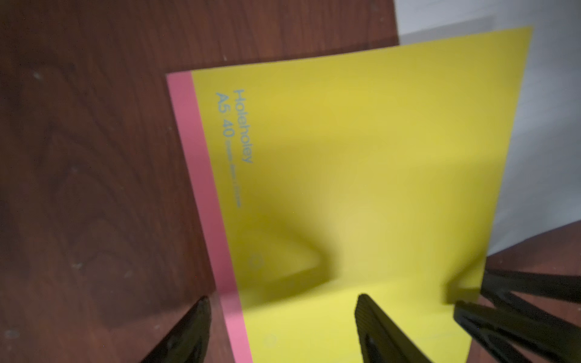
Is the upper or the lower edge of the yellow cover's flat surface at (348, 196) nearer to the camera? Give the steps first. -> Normal (right, down, forward): x=0.11, y=0.26, z=-0.96
Result: Upper.
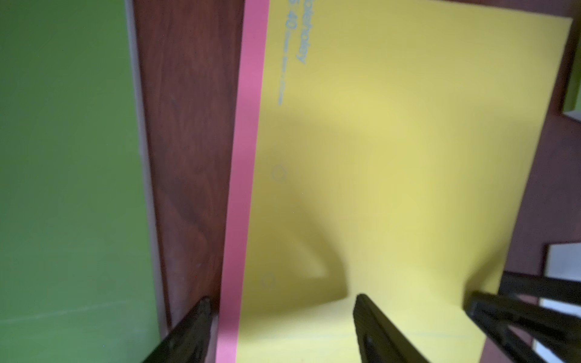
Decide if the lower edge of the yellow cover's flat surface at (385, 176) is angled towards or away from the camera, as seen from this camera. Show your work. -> Normal (right, down, forward): x=0.12, y=0.15, z=-0.98
Result: Away.
